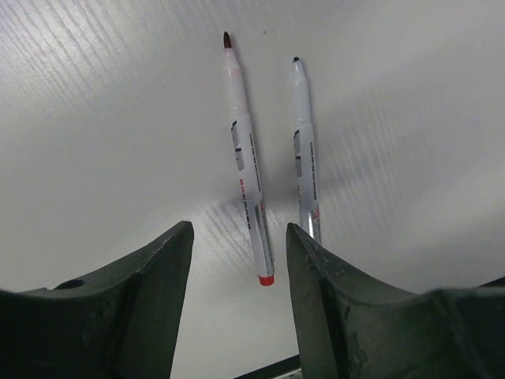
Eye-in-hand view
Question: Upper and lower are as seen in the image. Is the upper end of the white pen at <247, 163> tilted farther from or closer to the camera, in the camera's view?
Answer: closer to the camera

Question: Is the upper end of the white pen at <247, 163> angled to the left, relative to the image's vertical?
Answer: yes

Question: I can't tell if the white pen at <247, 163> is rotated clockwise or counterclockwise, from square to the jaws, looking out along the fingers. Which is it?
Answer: counterclockwise

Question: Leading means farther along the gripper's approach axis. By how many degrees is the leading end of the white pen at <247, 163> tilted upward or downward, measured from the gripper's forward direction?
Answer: upward by 62 deg

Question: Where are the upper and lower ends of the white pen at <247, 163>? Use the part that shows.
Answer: <225, 31> and <267, 285>

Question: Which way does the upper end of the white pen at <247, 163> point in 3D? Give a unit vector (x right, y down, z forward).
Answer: [-0.15, -0.92, -0.36]

